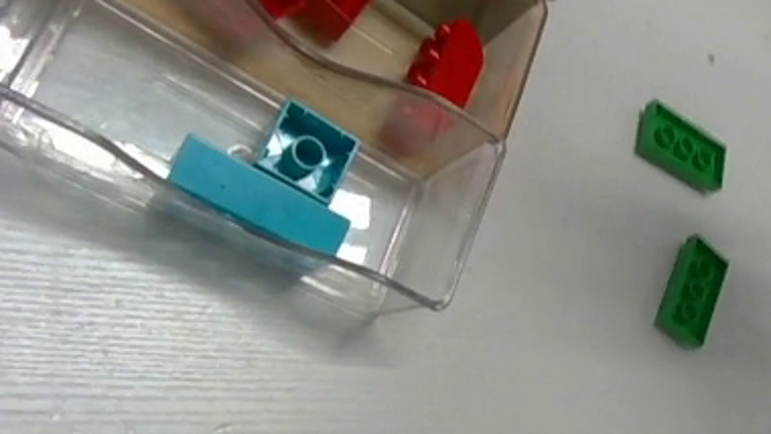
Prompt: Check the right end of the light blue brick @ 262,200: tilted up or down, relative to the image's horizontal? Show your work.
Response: Ends: right 343,239; left 172,158
Result: Down.

